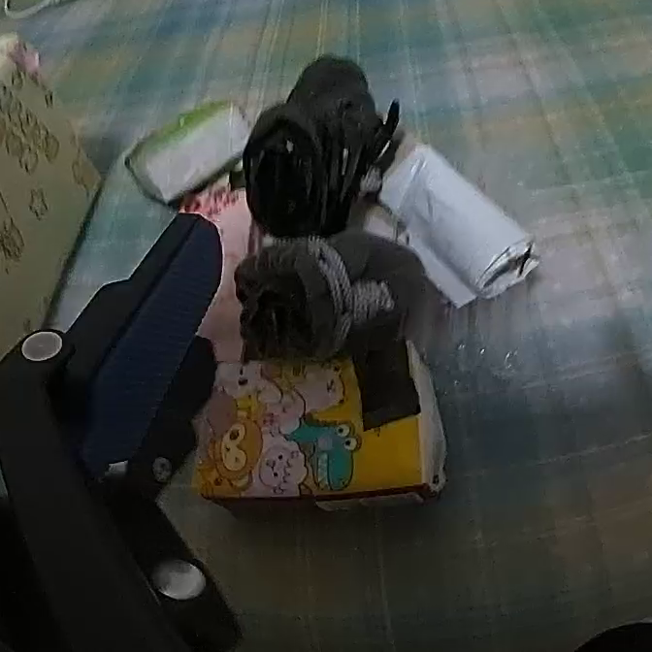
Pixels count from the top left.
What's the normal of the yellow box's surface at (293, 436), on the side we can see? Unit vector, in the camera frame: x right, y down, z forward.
[-0.36, -0.51, -0.78]
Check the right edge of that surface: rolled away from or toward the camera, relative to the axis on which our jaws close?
toward
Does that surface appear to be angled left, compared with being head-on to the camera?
yes
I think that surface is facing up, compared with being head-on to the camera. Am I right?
yes
